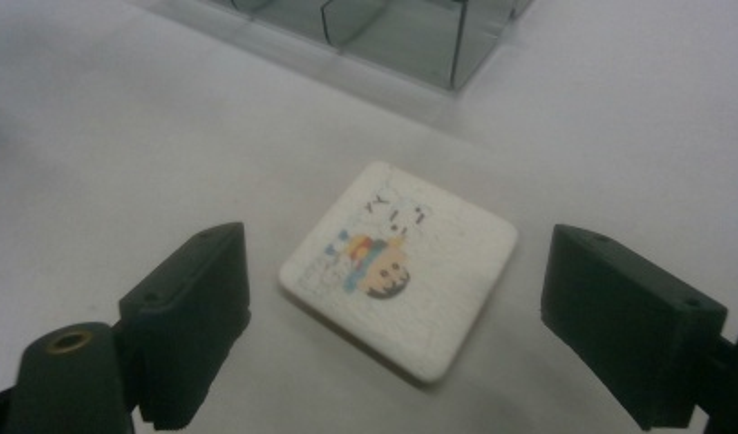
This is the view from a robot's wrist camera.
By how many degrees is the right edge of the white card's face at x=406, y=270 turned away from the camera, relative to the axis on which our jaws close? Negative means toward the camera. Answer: -6
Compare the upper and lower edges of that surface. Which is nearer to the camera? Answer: Lower.
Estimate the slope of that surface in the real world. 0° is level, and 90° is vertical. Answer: 2°.
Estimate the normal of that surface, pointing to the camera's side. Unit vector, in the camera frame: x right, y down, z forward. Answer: [-0.07, -0.49, -0.87]
